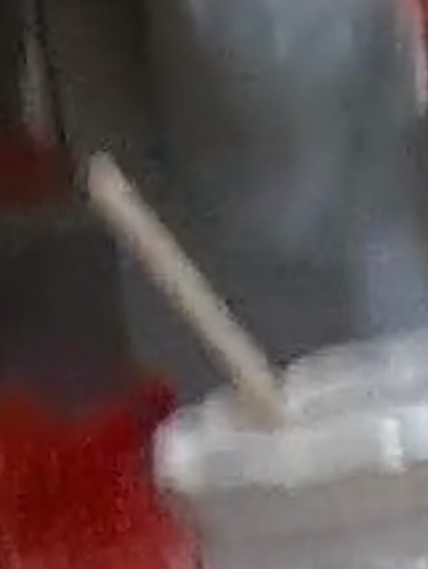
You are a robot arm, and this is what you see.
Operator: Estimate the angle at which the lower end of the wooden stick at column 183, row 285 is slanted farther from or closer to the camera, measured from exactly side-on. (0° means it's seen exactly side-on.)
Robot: Closer by 10°
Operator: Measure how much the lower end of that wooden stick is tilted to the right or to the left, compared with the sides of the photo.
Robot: Right by 38°
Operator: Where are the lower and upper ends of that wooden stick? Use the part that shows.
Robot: column 281, row 410 and column 85, row 162
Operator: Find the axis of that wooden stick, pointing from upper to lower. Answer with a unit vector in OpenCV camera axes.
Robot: (0.60, 0.78, -0.16)
